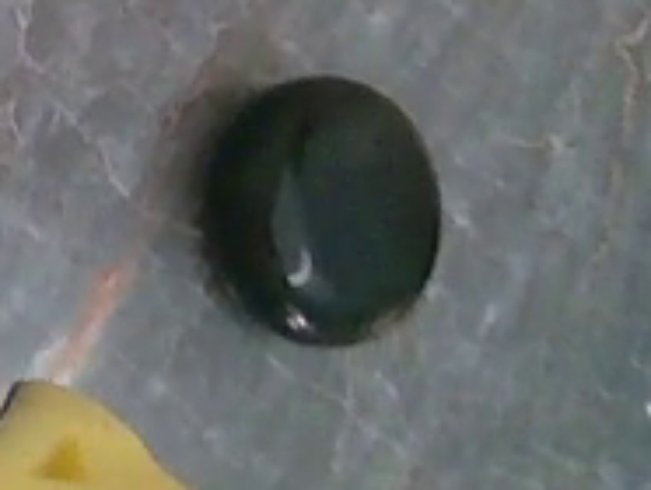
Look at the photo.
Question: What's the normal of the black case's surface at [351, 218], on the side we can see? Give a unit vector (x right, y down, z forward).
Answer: (0.70, 0.05, -0.71)

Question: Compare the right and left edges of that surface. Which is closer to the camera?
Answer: Left

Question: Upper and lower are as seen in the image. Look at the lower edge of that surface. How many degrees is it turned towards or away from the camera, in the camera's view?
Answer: 2° away

